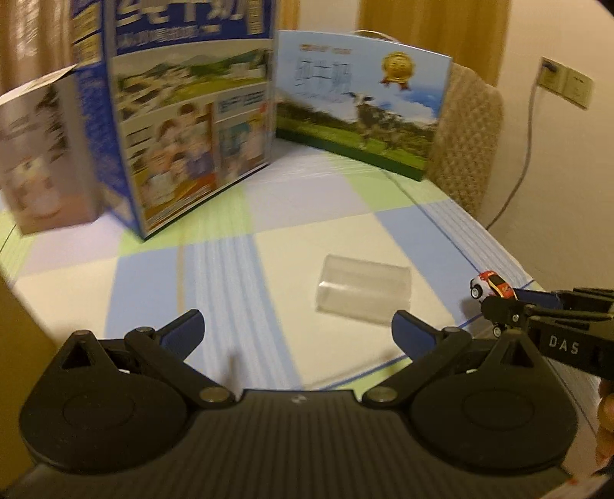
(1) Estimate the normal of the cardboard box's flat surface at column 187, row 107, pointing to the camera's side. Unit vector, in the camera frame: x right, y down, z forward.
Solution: [0.85, 0.41, -0.34]
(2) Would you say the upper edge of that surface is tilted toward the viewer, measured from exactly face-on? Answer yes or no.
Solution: yes
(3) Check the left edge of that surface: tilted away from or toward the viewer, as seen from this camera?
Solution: toward the viewer
